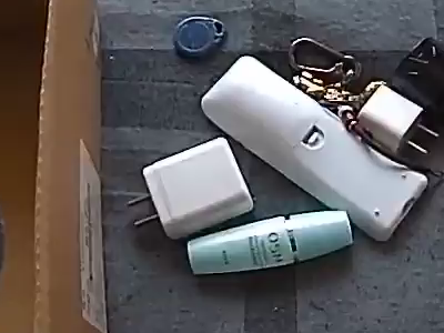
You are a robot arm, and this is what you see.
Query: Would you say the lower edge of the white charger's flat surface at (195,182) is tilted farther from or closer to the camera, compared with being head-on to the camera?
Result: closer
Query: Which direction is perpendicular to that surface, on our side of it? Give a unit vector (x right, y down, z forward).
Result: x=-0.12, y=-0.32, z=-0.94
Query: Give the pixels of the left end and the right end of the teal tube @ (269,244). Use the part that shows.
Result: (187,259) and (351,226)
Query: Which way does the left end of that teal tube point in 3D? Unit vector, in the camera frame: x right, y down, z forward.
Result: x=-0.98, y=0.19, z=0.05
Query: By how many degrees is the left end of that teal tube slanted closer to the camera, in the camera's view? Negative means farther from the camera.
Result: 0
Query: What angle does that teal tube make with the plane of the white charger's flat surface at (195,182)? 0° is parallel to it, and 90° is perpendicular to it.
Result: 0°
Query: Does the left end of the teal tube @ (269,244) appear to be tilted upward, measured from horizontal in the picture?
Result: no
